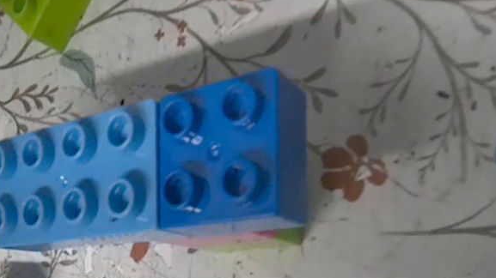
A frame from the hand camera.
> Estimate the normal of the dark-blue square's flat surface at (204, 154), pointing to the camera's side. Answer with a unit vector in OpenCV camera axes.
(-0.42, -0.24, -0.88)
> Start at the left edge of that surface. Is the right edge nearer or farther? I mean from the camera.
Nearer
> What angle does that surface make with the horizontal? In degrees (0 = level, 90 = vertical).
1 degree
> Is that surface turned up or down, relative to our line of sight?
Up
